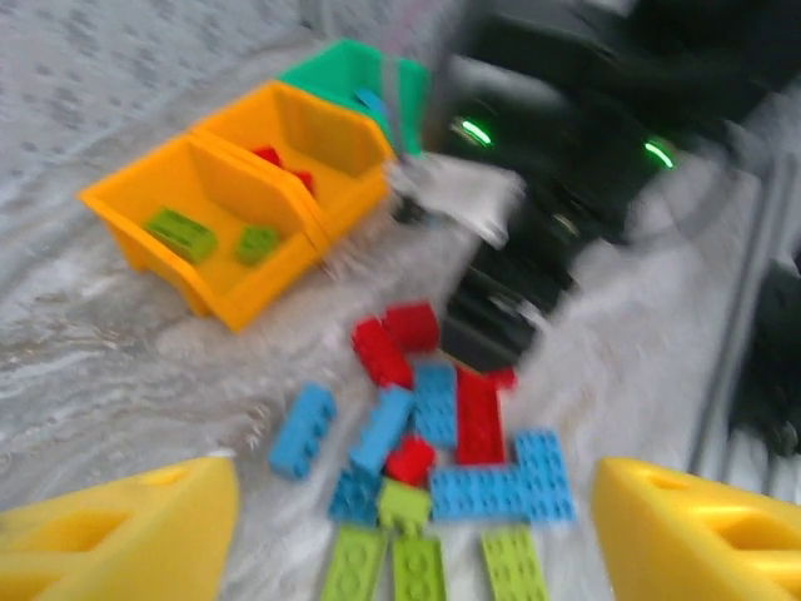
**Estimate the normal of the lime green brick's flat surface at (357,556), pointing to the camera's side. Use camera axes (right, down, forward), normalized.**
(0.02, -0.57, -0.82)

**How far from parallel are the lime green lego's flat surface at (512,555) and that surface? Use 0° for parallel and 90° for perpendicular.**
4 deg

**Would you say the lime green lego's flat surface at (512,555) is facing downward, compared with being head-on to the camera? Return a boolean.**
False

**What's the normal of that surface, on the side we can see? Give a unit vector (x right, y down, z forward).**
(-0.01, -0.62, -0.79)

